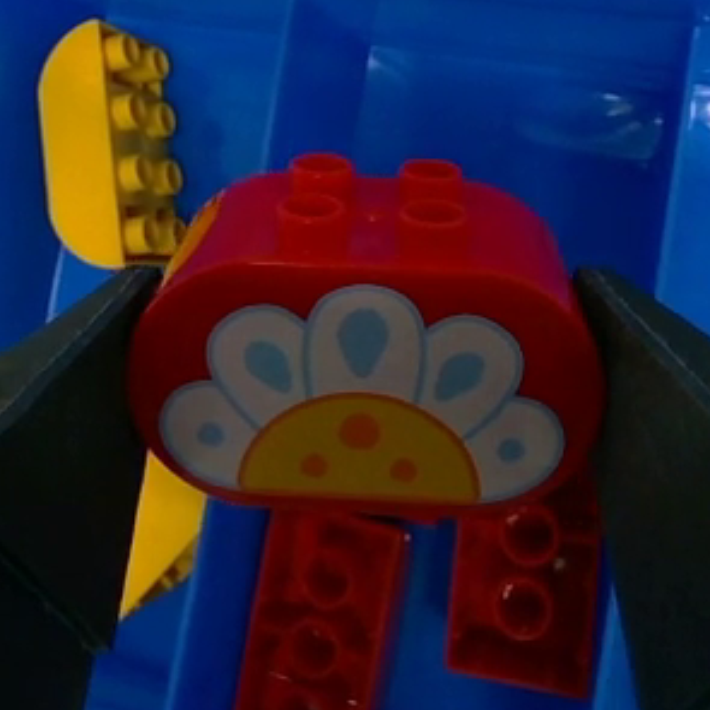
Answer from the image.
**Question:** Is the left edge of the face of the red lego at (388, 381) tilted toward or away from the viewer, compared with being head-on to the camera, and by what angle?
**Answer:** 2 degrees away

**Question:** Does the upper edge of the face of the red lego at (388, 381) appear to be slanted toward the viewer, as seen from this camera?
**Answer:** Yes

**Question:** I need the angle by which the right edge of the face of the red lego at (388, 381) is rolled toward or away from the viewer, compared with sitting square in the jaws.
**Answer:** 3 degrees toward

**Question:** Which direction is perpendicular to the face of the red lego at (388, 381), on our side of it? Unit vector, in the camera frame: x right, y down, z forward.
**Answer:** (-0.06, 0.51, -0.86)

